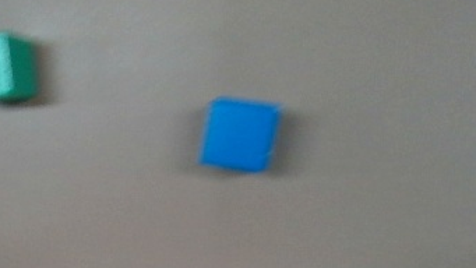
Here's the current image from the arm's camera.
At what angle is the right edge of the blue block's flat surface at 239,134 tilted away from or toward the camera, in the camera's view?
5 degrees toward the camera
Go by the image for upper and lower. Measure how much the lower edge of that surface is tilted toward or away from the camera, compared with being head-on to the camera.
1 degree away from the camera
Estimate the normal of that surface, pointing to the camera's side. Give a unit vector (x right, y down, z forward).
[-0.09, 0.01, -1.00]
